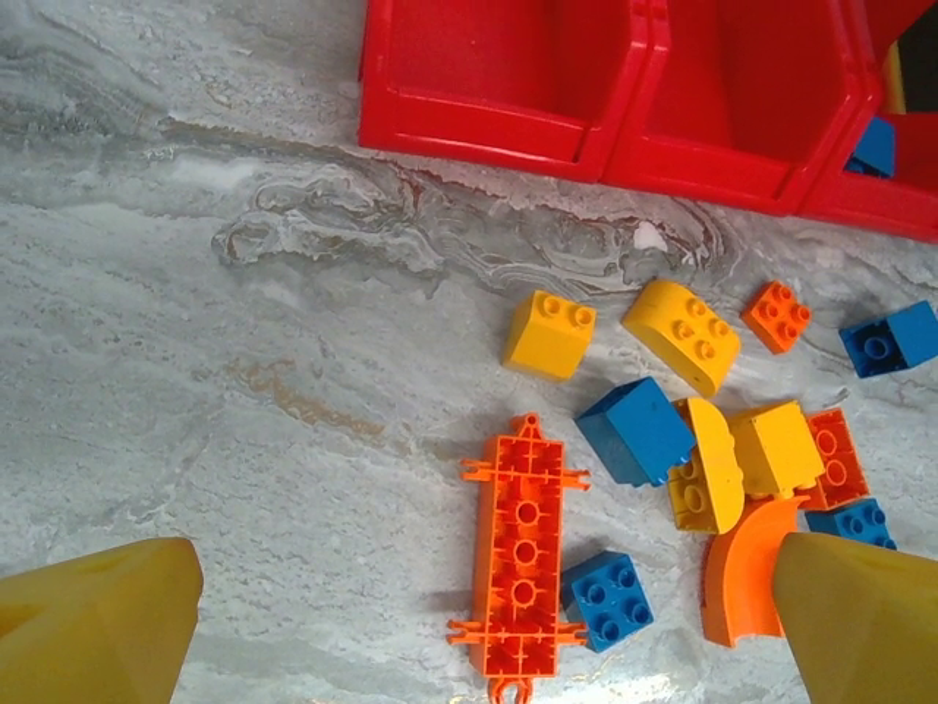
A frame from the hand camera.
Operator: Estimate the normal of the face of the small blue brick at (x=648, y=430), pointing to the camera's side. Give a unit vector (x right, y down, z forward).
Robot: (0.25, -0.21, -0.95)
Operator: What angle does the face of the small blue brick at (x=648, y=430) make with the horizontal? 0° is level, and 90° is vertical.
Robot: 2°.
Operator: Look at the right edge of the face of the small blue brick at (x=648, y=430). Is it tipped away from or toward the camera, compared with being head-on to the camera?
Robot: Away from the camera.
